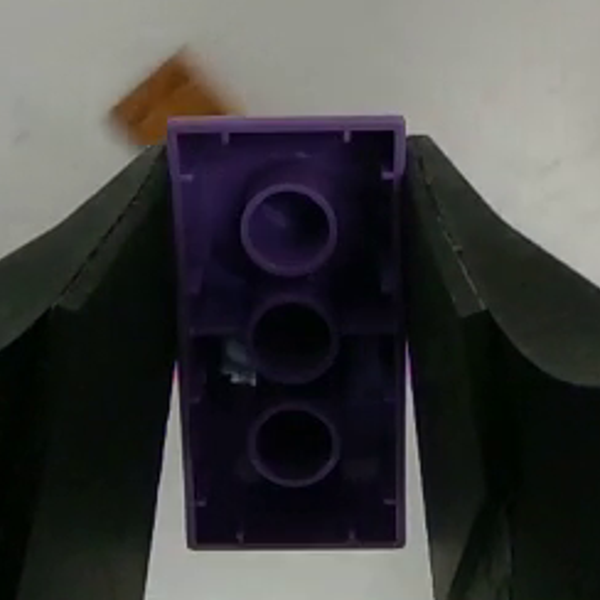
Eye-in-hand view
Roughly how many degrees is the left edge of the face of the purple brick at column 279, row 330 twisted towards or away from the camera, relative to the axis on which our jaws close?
2 degrees towards
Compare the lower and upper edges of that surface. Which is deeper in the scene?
Lower
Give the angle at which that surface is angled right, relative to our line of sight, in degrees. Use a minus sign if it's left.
-1
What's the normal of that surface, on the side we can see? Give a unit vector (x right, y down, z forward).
[0.00, 0.28, -0.96]
